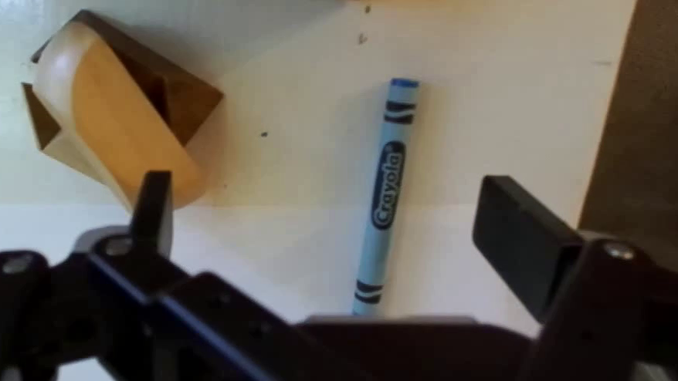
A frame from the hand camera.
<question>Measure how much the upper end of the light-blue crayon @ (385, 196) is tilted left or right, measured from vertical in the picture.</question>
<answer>right by 10 degrees</answer>
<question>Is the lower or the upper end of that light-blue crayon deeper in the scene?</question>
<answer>lower</answer>
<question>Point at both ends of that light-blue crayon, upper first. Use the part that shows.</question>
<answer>(405, 78) and (365, 317)</answer>
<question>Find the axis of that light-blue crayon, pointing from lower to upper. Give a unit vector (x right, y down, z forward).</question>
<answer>x=0.15, y=-0.94, z=-0.30</answer>
